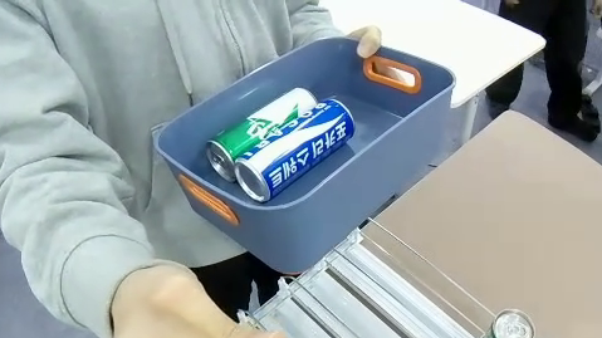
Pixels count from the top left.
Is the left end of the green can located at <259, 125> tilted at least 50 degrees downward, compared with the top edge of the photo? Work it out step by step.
Ends: left <208, 161>; right <310, 92>
Result: nope
